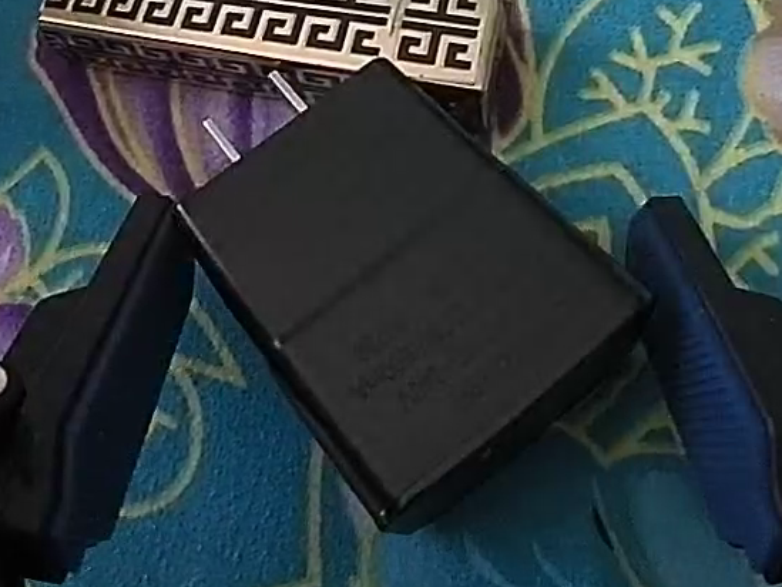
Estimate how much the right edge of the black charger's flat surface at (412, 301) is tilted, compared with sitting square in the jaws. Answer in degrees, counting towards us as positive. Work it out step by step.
Normal (right, down, forward): (-0.14, -0.32, -0.94)
Line between the fingertips: (1.00, 0.00, -0.01)
Result: 8

